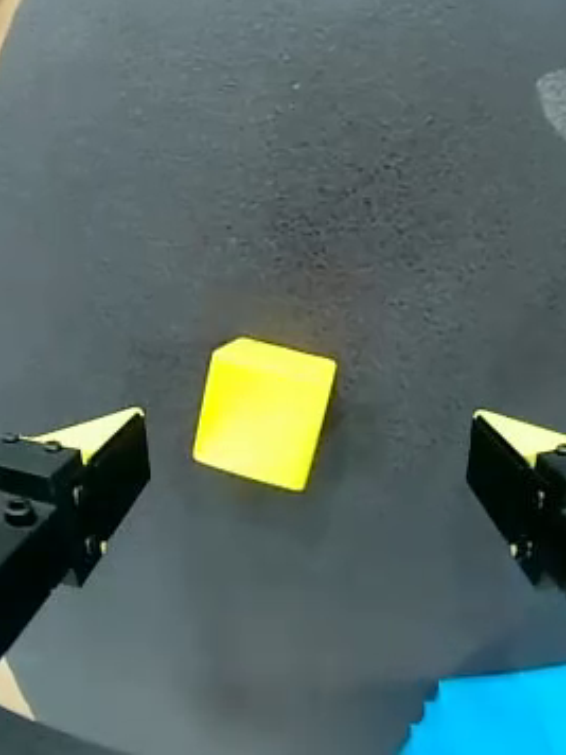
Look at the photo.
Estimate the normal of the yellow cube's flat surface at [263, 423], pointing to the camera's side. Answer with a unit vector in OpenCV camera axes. x=-0.15, y=0.16, z=-0.98
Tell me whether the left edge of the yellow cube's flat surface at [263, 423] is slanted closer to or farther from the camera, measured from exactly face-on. Farther.
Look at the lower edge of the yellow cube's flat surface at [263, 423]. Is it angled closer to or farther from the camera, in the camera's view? Farther.
